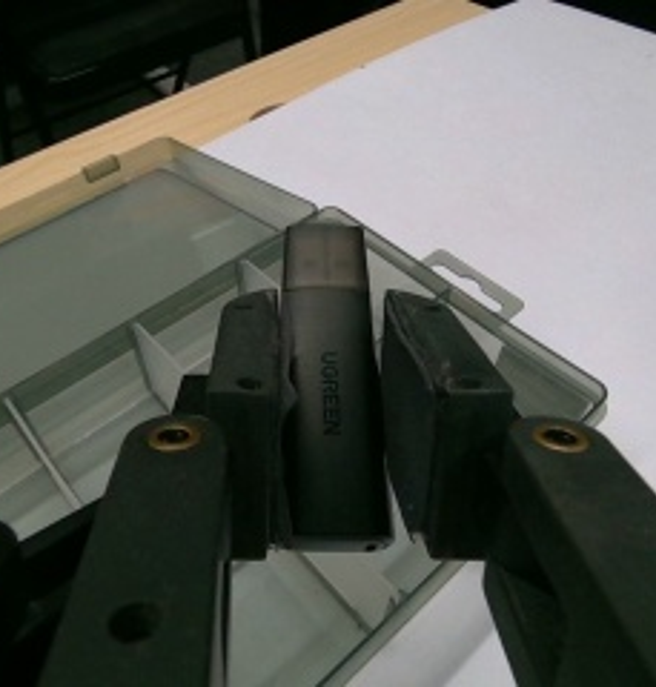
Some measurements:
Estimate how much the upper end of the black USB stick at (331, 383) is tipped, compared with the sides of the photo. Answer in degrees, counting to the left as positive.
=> 3
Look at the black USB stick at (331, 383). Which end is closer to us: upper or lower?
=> The lower end
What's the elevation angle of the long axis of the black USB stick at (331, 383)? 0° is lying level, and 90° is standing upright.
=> 11°
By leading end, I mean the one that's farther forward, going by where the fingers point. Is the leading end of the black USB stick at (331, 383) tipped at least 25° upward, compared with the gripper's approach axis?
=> Yes
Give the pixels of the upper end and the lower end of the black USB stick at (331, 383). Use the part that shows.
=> (321, 223) and (341, 549)
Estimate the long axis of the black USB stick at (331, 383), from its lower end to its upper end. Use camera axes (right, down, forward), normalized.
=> (-0.05, -0.87, 0.48)
